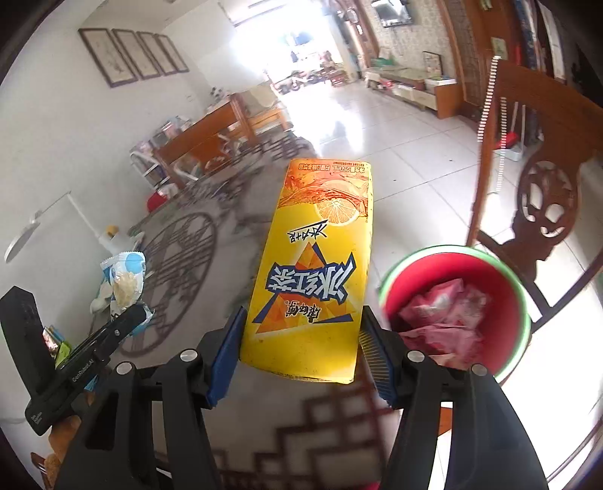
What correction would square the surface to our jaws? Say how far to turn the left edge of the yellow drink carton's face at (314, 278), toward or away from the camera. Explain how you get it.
Normal (right, down, forward): x=-0.13, y=-0.48, z=-0.87
Line between the fingertips: x=1.00, y=0.00, z=0.00
Result: Turn it 8° toward the camera.
